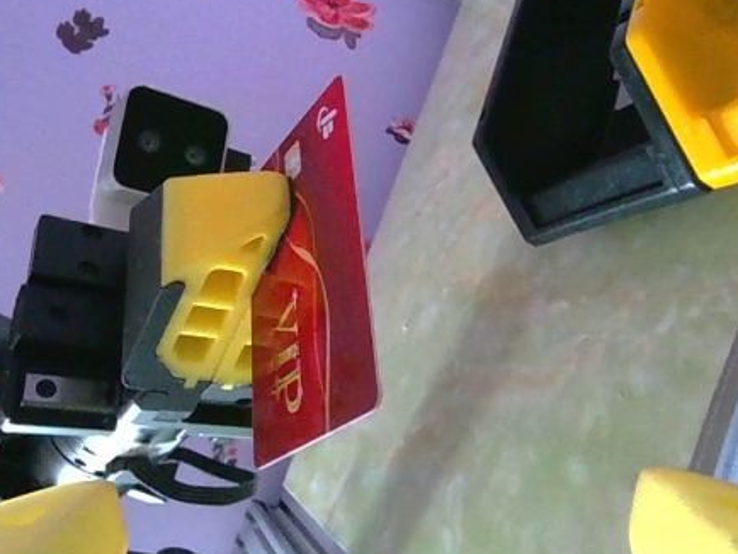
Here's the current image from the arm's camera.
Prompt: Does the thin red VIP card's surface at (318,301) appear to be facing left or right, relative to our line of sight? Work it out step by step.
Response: Normal (right, down, forward): (-0.83, -0.17, -0.53)
Result: left

